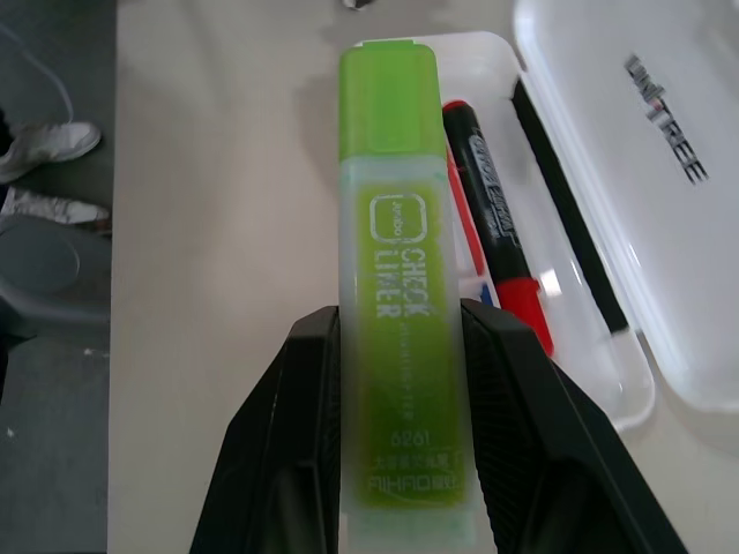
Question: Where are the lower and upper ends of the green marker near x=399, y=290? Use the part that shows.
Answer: x=409, y=547 and x=388, y=41

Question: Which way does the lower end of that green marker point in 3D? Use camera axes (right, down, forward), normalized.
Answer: (0.02, 0.96, -0.27)

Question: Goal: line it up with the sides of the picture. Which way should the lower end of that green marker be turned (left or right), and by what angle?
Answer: Turn it 2° left

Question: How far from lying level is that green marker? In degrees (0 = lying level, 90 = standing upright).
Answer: 8°

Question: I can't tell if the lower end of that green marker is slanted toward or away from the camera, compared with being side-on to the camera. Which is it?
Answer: Toward the camera

